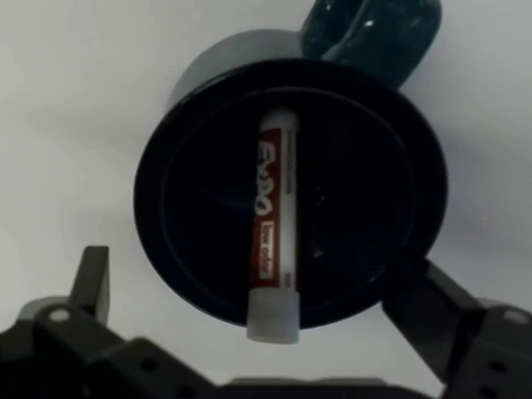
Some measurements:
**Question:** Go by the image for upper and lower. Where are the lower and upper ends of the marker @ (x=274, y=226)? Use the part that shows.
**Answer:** (x=272, y=343) and (x=275, y=111)

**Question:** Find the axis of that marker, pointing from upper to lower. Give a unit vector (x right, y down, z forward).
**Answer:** [-0.02, 0.93, -0.38]

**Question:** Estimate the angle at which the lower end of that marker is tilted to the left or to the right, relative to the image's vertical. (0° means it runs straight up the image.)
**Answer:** 1° to the left.

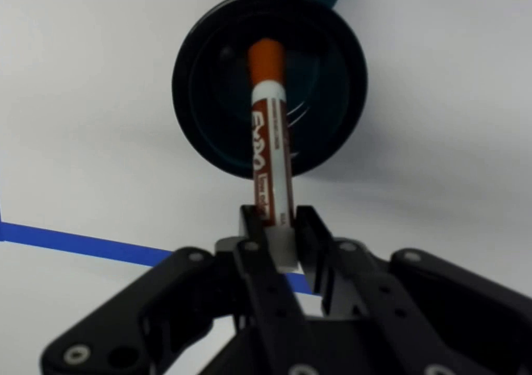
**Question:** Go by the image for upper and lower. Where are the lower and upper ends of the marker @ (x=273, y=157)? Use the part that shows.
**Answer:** (x=281, y=271) and (x=264, y=38)

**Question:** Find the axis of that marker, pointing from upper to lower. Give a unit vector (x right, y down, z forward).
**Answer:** [0.06, 0.92, -0.39]

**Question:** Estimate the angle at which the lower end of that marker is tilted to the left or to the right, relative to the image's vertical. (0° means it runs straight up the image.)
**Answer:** 4° to the right.

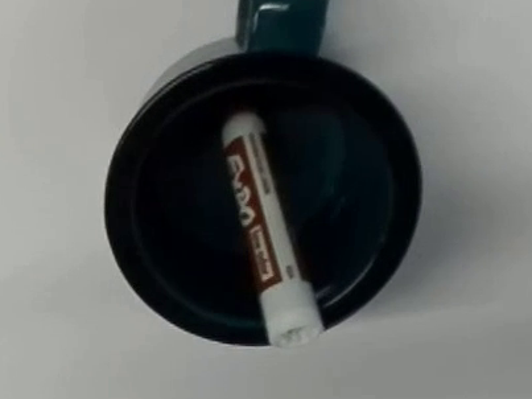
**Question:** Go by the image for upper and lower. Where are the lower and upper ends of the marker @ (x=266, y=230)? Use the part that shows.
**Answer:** (x=295, y=343) and (x=235, y=115)

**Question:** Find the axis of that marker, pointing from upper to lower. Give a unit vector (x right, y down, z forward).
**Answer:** [0.24, 0.83, -0.50]

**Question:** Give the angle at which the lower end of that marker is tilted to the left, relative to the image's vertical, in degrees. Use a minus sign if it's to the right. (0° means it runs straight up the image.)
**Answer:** -15

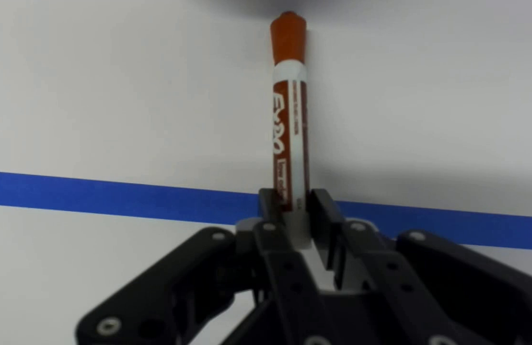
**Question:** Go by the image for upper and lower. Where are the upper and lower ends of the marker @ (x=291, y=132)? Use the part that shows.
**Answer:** (x=287, y=11) and (x=295, y=245)

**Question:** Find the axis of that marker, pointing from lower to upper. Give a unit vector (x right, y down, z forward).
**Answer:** [-0.02, -0.99, 0.17]

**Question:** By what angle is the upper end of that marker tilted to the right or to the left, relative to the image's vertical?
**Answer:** 2° to the left.

